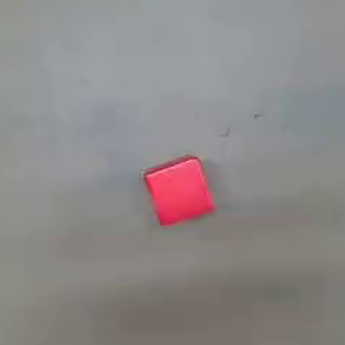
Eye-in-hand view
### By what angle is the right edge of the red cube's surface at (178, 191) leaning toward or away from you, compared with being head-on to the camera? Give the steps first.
Normal (right, down, forward): [0.08, 0.07, -0.99]
Result: away by 5°

